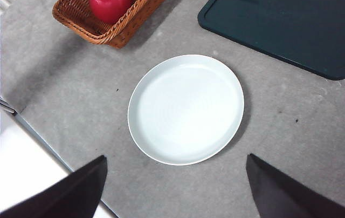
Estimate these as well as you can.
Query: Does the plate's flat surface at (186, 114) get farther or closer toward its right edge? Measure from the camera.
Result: Closer.
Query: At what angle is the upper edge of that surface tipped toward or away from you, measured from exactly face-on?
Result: 22° away.
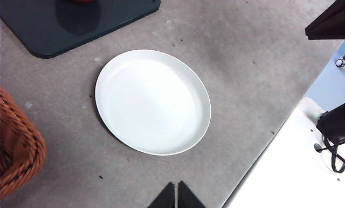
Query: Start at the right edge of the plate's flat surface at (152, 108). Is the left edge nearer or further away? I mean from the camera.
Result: Nearer.
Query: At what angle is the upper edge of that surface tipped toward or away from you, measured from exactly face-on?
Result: 28° away.
